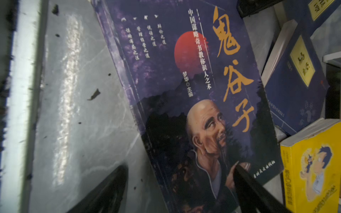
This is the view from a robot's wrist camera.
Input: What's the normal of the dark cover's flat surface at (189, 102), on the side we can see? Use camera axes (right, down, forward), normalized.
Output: x=0.33, y=0.05, z=-0.94
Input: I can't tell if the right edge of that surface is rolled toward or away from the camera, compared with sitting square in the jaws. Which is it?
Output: Away.
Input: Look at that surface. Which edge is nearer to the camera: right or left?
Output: The left edge.
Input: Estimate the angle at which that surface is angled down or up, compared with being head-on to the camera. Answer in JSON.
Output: {"direction": "down", "degrees": 2}
